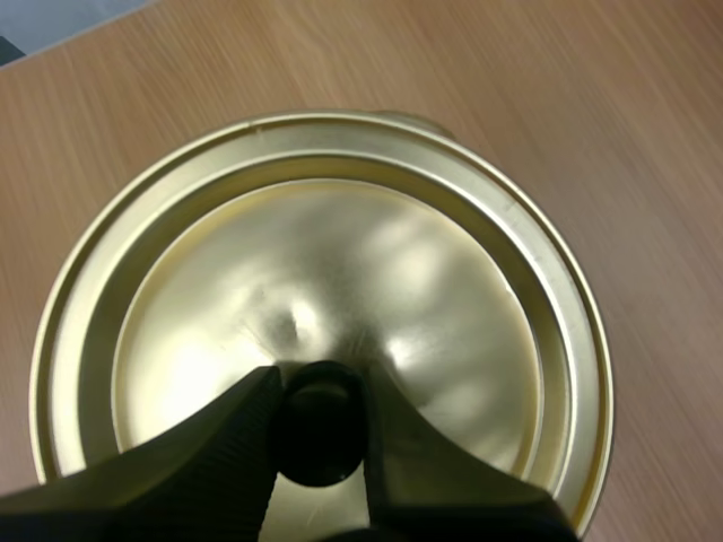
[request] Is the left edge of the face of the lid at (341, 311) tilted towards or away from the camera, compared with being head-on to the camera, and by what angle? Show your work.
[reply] Normal (right, down, forward): [-0.02, -0.11, -0.99]
Result: Away by 4°
